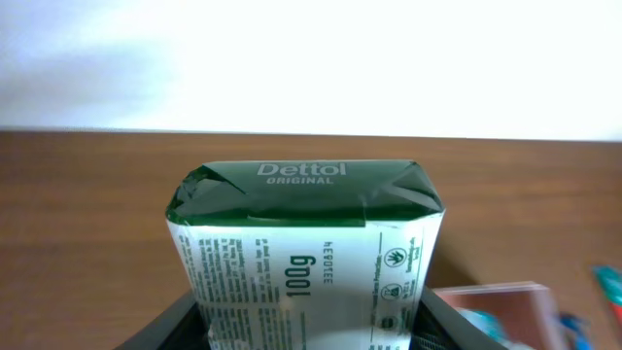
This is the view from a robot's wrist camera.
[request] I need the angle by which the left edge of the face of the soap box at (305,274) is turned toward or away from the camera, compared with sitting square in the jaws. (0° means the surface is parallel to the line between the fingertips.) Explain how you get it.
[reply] Normal (right, down, forward): x=-0.01, y=0.45, z=-0.89
Line between the fingertips: x=1.00, y=0.01, z=0.00
Result: 0 deg
